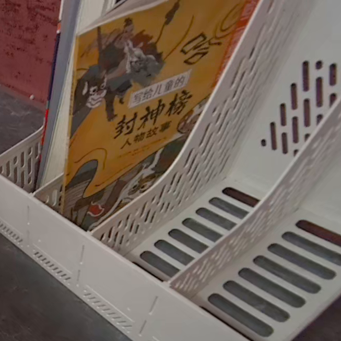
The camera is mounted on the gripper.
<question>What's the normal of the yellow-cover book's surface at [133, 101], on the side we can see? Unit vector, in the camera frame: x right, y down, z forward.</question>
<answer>(0.64, 0.56, -0.53)</answer>
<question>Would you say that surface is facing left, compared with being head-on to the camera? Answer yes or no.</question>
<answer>no</answer>
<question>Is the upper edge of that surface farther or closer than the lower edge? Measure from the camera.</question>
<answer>closer</answer>
